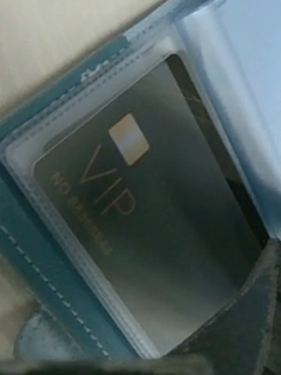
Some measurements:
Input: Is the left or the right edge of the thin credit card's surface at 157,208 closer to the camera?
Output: Left
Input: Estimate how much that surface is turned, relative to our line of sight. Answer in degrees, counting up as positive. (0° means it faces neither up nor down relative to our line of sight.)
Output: -5
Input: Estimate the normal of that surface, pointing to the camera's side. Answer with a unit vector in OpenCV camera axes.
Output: [0.63, 0.04, -0.78]
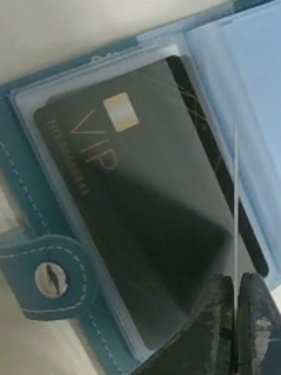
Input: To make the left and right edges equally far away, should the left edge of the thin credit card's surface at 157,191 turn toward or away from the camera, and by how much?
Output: Turn it away from the camera by 23°
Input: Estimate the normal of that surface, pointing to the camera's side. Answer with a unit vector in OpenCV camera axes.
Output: [0.36, -0.02, -0.93]
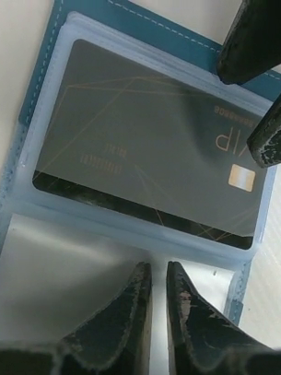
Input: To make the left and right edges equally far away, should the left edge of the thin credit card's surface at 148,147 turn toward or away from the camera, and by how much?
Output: Turn it away from the camera by 18°
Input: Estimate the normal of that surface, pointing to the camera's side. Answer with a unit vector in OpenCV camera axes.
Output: [0.28, -0.10, -0.95]
